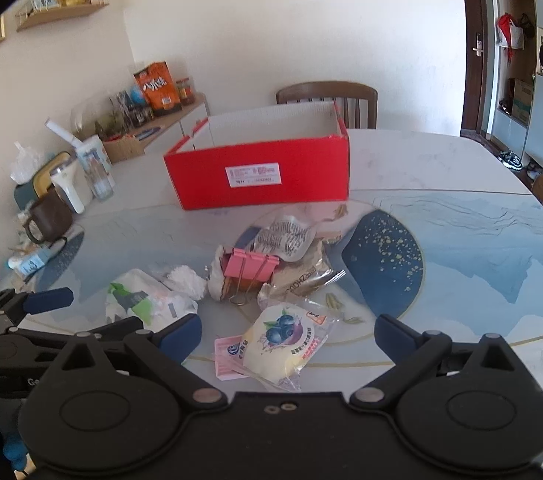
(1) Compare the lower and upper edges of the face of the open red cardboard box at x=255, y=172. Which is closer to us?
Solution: upper
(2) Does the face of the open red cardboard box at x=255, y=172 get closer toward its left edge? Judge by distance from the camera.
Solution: nope
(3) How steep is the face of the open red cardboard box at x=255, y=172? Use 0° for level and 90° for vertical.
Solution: 86°
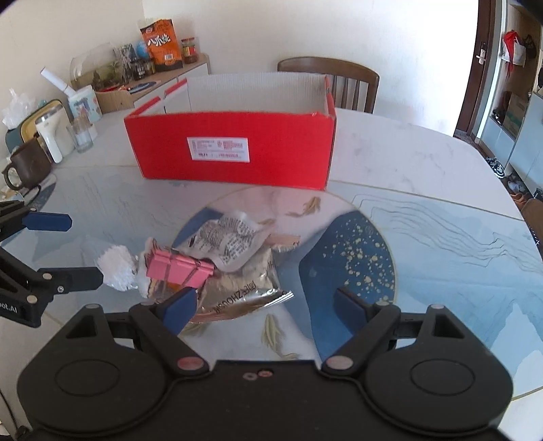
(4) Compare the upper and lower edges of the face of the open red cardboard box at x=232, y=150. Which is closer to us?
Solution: upper
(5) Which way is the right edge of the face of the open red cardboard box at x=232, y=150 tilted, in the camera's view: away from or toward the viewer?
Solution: toward
